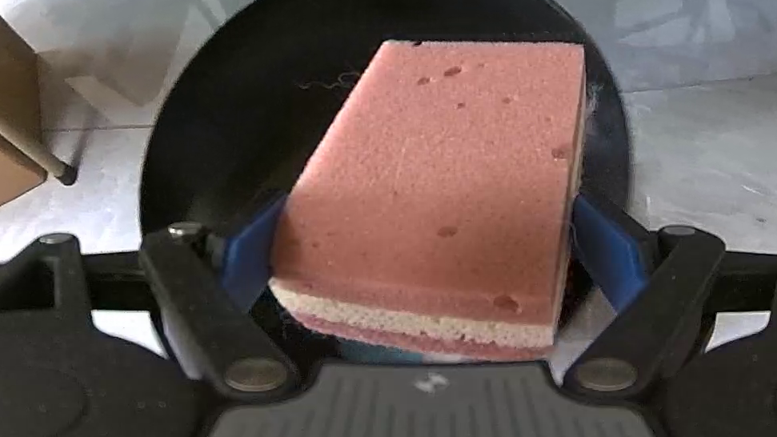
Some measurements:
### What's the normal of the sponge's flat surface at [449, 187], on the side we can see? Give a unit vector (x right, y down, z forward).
(-0.17, -0.66, -0.74)

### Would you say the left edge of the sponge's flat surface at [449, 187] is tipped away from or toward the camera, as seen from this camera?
Away

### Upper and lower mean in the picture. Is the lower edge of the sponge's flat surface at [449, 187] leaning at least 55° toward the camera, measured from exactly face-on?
No

